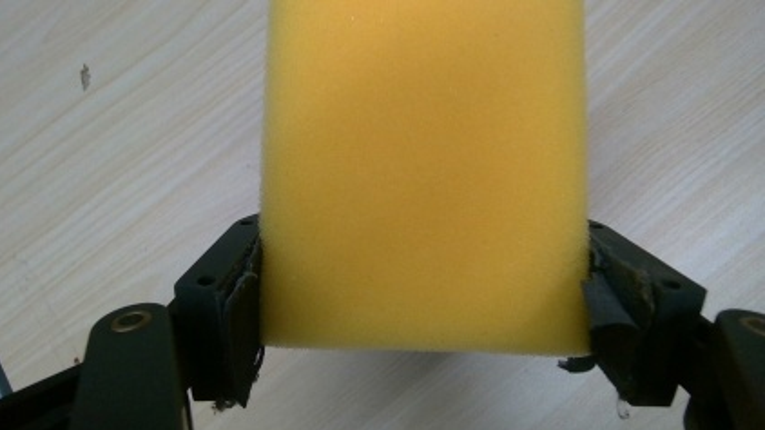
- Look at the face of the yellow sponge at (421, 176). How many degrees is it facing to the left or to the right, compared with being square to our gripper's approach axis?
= 2° left
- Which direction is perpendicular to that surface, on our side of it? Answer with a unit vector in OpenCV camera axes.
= x=-0.03, y=-0.07, z=-1.00
